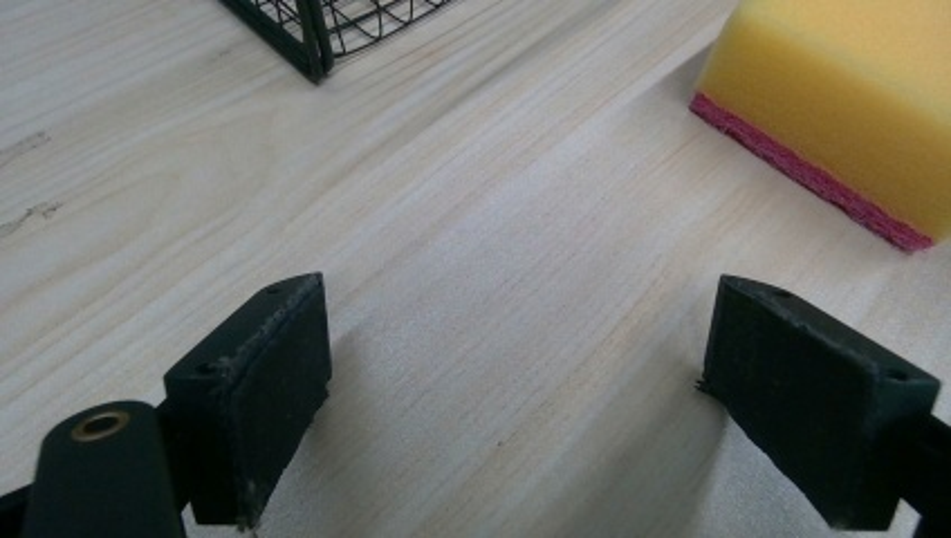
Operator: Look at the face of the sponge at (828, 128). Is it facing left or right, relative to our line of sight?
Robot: Left
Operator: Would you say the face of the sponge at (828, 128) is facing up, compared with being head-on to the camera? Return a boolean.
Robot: False
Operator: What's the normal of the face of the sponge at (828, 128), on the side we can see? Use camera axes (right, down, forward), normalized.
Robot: (-0.73, 0.55, -0.41)
